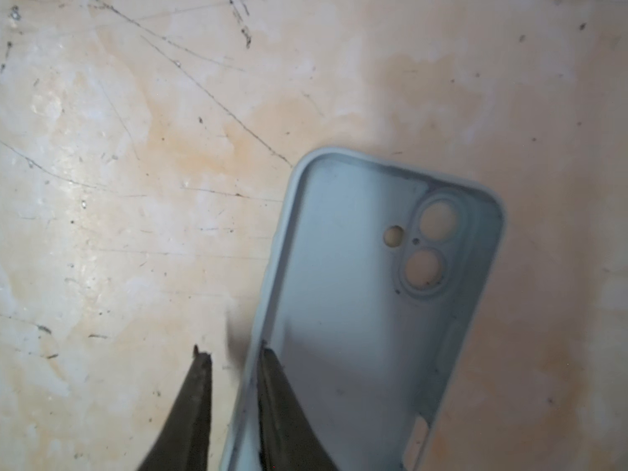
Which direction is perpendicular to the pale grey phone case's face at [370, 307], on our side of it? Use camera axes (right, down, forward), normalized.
(0.28, 0.20, -0.94)
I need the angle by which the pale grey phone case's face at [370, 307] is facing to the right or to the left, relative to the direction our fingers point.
0 degrees
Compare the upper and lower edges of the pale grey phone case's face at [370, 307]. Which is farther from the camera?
the lower edge
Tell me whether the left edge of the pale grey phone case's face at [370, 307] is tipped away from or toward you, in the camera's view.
toward me
